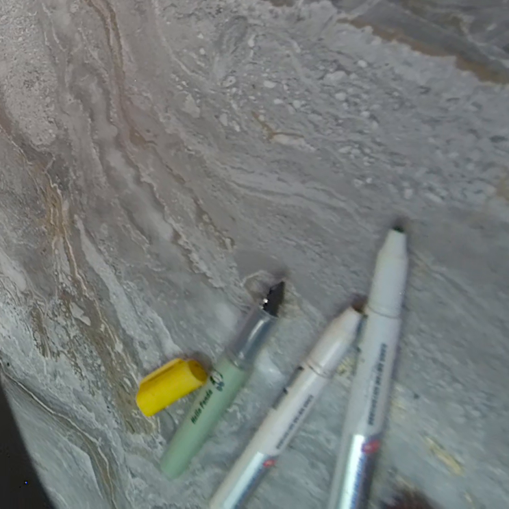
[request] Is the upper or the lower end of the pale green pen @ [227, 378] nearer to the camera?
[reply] Upper
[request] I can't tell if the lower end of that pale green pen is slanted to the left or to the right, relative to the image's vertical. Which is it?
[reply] Left
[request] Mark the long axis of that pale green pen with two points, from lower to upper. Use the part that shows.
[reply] [166, 475] and [286, 284]
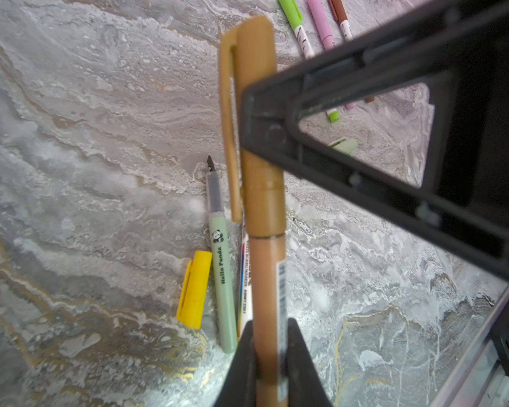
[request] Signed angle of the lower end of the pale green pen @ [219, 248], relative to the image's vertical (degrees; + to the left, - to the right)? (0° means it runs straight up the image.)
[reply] -5
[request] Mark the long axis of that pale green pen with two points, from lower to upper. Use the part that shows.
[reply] [230, 353] and [211, 155]
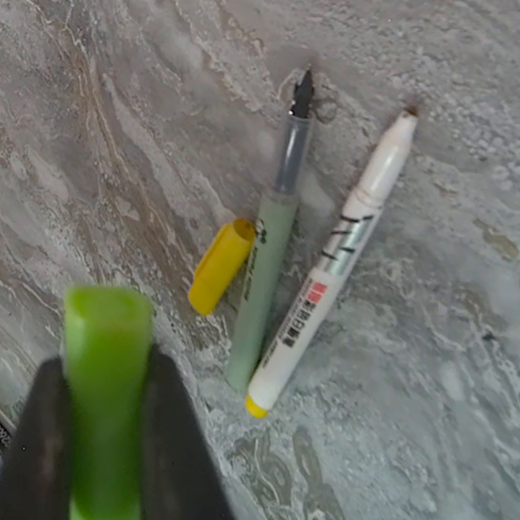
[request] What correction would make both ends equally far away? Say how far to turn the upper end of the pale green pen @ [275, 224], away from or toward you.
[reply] Turn it 34 deg away from me
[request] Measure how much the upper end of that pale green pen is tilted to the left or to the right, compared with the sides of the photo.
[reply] 13 deg right
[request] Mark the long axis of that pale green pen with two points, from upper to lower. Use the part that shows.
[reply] [311, 71] and [236, 391]
